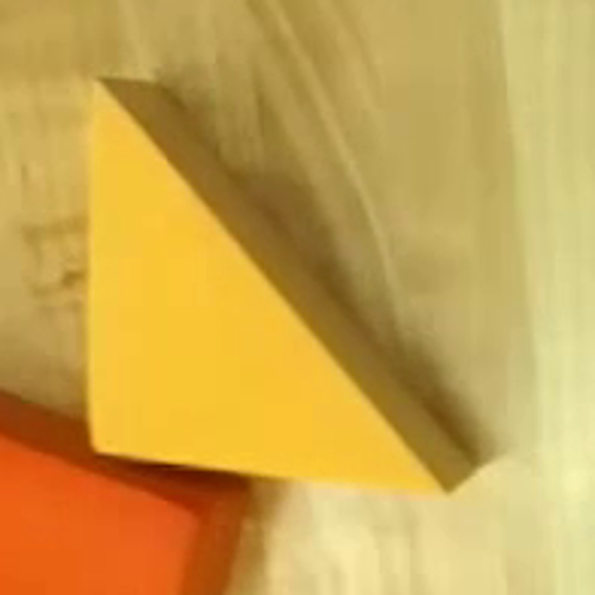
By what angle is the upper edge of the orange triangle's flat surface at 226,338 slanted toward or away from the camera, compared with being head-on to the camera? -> toward the camera by 1 degree
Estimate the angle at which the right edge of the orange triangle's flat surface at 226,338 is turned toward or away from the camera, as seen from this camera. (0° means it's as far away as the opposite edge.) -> toward the camera by 12 degrees
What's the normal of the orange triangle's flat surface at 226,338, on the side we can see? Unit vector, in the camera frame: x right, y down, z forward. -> [-0.17, -0.01, -0.98]
